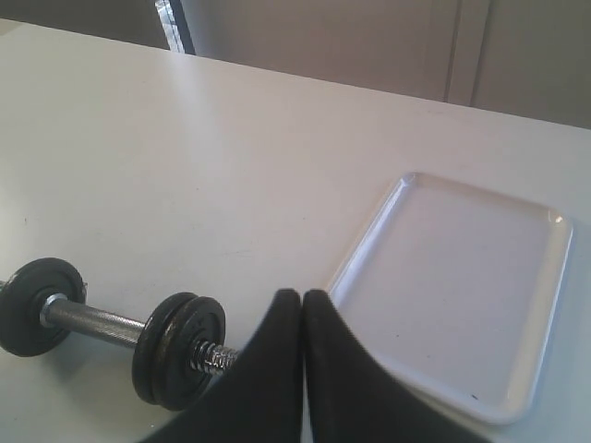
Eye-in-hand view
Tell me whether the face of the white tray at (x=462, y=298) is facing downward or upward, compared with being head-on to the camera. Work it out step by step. Normal (right, down, forward): (-0.09, -0.67, -0.74)
Result: Upward.
